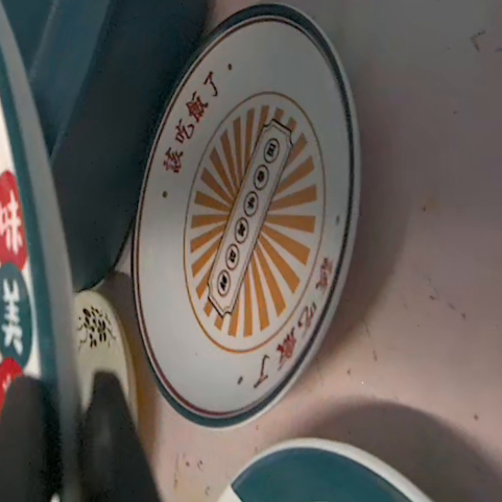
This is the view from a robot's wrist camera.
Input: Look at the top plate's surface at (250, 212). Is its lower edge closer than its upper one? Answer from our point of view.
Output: yep
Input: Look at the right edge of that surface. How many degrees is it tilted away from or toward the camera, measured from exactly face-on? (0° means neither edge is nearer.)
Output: 56 deg toward
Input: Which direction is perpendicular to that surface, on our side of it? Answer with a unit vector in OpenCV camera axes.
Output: (-0.81, -0.16, -0.56)
